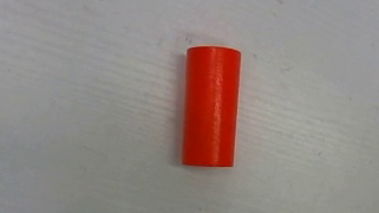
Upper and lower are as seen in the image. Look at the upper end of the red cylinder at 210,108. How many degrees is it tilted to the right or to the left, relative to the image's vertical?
4° right.

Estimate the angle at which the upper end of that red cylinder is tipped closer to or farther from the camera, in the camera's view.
3° farther.

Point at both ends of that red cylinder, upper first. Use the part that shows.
214,46 and 207,166

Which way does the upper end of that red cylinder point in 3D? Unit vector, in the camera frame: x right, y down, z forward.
x=0.06, y=-1.00, z=0.05

